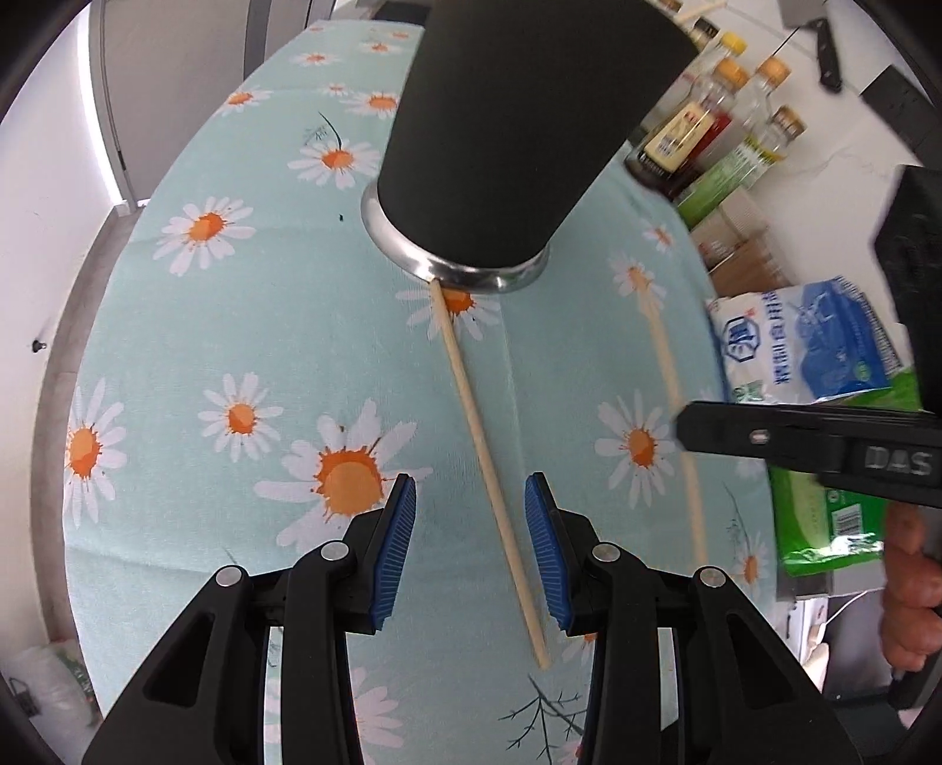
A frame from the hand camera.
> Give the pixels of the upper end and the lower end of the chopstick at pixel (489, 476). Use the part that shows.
(433, 280) and (546, 668)
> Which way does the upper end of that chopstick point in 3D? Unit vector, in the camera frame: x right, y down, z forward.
x=-0.27, y=-0.92, z=0.28
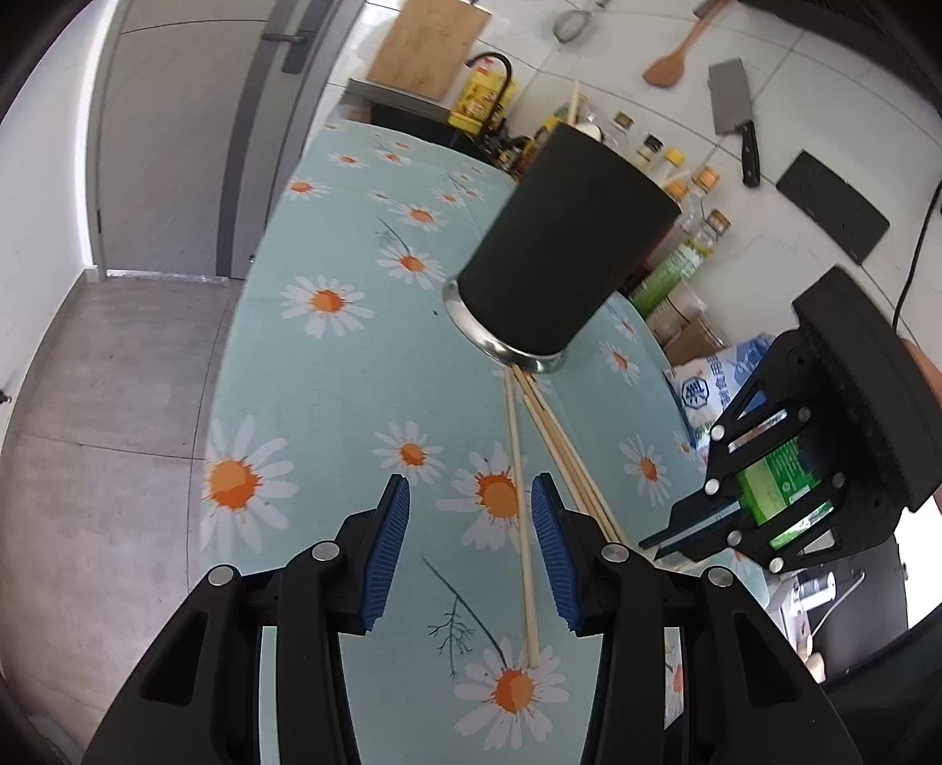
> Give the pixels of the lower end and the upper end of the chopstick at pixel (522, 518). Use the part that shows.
(534, 668) and (506, 367)
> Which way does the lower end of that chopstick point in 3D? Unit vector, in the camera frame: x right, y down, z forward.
x=0.02, y=0.74, z=-0.67
